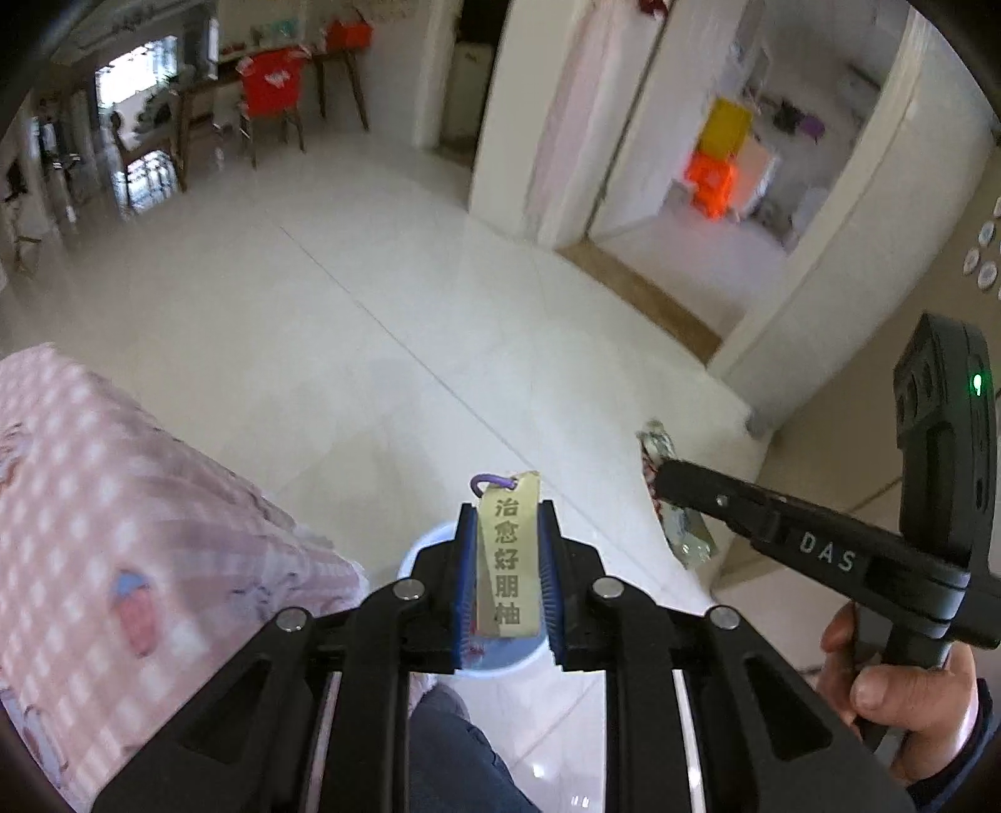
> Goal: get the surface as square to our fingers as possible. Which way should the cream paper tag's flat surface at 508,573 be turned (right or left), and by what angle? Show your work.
Normal (right, down, forward): x=-0.13, y=-0.41, z=-0.90
Fingers: x=-0.01, y=-0.23, z=0.97
Result: turn it 10 degrees right
